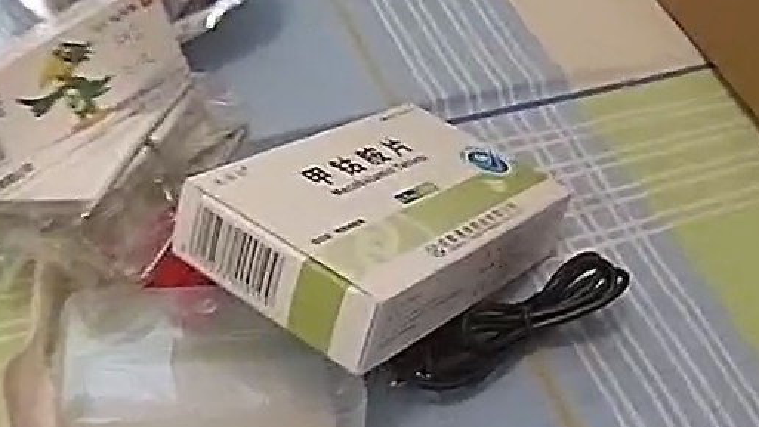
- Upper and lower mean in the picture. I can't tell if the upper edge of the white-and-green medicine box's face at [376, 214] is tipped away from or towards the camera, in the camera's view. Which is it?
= away
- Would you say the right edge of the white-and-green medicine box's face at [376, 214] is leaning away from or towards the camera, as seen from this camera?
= away
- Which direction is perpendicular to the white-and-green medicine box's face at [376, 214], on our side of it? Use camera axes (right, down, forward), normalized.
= [0.26, -0.85, -0.46]
